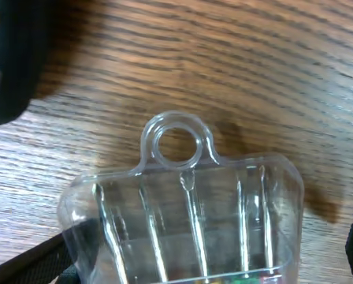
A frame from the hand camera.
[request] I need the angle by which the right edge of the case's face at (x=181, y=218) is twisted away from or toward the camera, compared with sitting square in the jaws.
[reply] 6 deg away from the camera.
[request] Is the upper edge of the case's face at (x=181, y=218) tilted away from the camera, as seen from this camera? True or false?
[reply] False.
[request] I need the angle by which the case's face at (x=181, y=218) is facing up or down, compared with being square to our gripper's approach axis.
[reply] 15 deg up.
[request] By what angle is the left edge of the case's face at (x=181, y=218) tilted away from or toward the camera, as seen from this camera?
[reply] 4 deg away from the camera.
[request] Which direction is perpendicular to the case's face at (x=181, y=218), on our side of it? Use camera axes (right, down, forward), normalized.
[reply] [-0.09, 0.16, -0.98]
